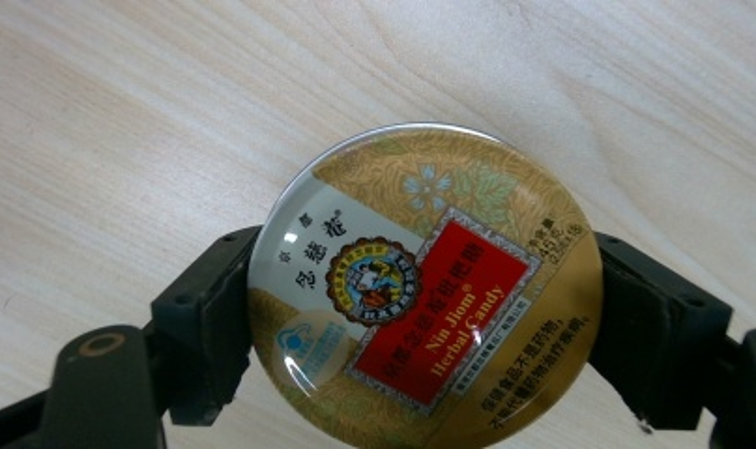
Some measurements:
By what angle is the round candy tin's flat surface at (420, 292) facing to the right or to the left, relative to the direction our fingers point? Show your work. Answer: Normal (right, down, forward): (0.01, 0.21, -0.98)
Fingers: (-0.01, -0.31, 0.95)
Result: 0 degrees
